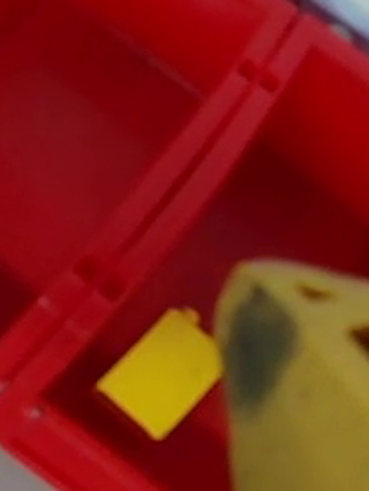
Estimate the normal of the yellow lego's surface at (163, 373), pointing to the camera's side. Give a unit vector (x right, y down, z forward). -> x=0.25, y=-0.21, z=-0.95
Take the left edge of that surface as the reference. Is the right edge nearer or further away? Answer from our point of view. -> Further away.
